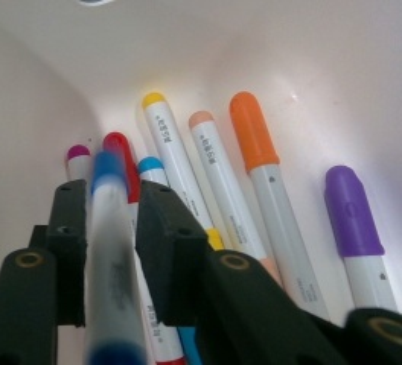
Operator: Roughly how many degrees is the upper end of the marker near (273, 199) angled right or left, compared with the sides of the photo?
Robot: 18° left.
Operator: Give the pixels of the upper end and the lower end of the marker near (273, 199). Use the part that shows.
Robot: (238, 93) and (312, 319)
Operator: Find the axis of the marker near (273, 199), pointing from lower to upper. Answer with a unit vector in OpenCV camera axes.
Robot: [-0.24, -0.95, 0.21]
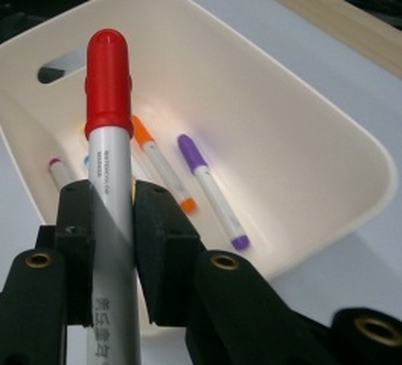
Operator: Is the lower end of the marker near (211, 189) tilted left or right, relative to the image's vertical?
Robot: Right.
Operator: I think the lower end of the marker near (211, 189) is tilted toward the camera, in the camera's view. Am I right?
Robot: Yep.
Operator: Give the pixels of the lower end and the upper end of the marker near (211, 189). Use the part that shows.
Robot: (244, 248) and (180, 135)
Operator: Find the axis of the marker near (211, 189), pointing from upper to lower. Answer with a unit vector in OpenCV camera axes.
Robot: [0.44, 0.82, -0.36]
